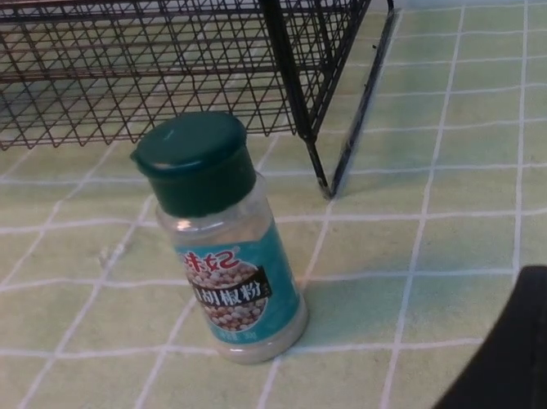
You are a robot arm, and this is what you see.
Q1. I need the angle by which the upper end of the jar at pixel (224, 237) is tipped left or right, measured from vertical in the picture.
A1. Left by 20°.

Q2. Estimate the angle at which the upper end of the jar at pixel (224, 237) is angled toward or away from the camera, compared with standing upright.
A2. Away by 2°.

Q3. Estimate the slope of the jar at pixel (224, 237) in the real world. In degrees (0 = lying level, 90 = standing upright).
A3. 88°.

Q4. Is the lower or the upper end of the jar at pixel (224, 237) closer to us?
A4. Upper.

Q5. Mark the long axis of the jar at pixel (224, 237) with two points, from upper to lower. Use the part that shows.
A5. (180, 115) and (267, 359)

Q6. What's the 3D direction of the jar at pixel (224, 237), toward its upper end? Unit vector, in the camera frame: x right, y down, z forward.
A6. x=-0.24, y=-0.78, z=-0.58

